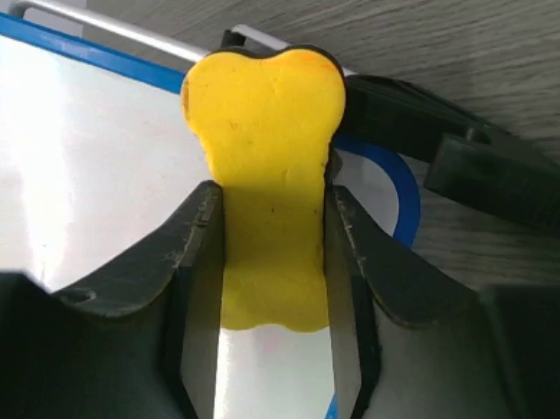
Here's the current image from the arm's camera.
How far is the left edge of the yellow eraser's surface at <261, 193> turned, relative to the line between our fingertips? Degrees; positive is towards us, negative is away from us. -3
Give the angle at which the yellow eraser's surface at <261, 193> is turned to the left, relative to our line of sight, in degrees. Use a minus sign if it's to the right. 6
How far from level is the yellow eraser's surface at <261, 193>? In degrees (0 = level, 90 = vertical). 56°.
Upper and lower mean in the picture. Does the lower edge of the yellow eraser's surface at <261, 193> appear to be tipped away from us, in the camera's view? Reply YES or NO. YES
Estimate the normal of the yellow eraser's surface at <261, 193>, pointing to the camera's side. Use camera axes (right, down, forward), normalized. x=-0.07, y=0.37, z=-0.93
